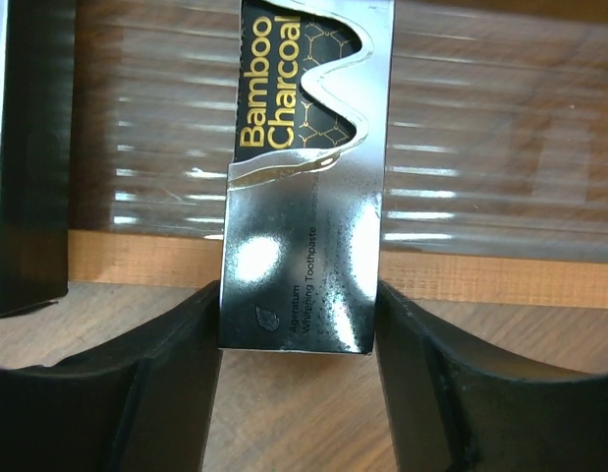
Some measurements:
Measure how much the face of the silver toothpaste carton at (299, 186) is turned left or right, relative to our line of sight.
0°
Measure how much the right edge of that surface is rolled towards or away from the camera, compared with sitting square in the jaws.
1° away
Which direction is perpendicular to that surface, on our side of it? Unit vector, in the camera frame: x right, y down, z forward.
(0.01, -0.04, -1.00)
